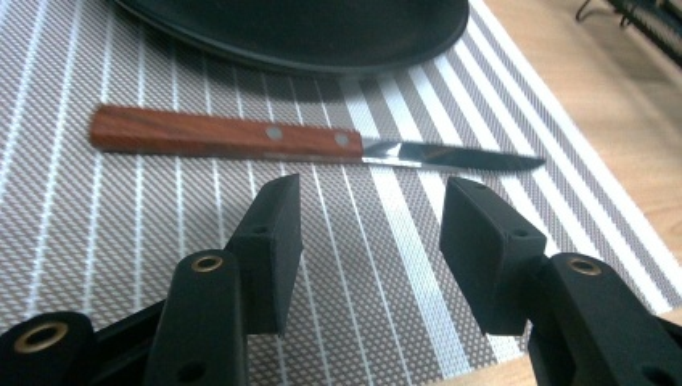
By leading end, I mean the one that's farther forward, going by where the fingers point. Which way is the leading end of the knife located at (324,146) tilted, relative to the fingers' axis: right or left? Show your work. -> Ends: right (542,165); left (90,126)
Axis, left to right (right, down, forward): x=0.94, y=0.04, z=0.33
Fingers: x=0.00, y=-0.30, z=0.95
Result: right
